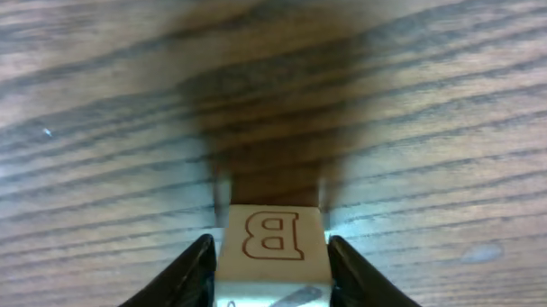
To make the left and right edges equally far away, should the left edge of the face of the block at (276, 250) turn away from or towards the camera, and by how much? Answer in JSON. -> {"turn": "away", "degrees": 5}
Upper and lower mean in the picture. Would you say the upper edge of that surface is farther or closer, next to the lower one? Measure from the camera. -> Farther.
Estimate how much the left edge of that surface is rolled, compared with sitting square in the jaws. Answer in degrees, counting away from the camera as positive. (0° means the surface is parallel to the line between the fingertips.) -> -3
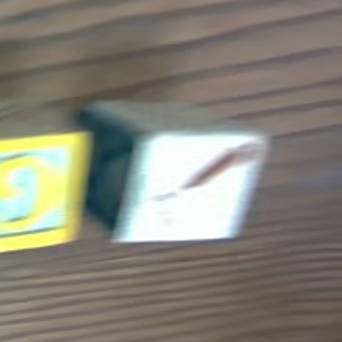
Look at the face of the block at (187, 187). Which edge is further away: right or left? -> Right.
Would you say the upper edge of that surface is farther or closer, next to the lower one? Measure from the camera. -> Closer.
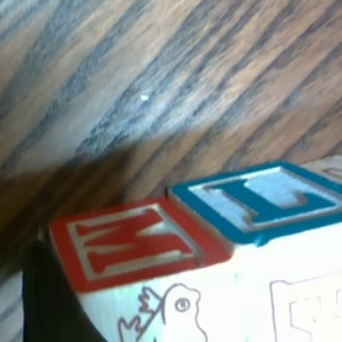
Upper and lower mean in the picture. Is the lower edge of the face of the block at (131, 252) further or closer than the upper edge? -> Closer.
